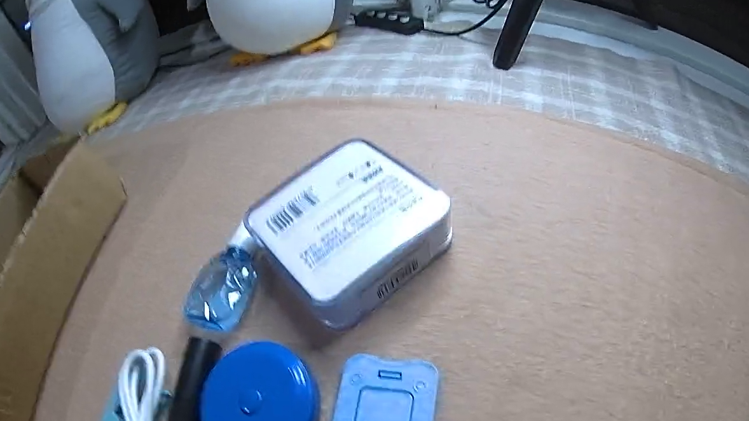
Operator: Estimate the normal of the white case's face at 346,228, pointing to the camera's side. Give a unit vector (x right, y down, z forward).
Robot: [-0.17, -0.63, -0.75]
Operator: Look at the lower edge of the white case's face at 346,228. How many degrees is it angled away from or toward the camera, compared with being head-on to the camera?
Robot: 38 degrees toward.
